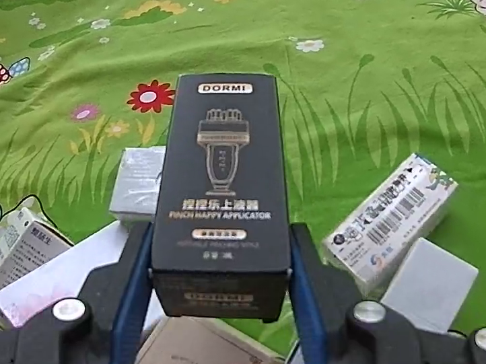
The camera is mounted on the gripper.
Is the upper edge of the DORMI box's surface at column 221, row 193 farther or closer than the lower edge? farther
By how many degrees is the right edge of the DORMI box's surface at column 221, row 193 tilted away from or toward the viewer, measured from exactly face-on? toward by 4 degrees
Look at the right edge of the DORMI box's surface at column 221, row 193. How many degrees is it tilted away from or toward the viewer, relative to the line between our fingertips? toward by 3 degrees
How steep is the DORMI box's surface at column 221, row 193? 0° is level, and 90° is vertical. 14 degrees
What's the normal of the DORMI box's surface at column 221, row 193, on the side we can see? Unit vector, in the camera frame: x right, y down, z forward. [-0.01, -0.59, -0.81]
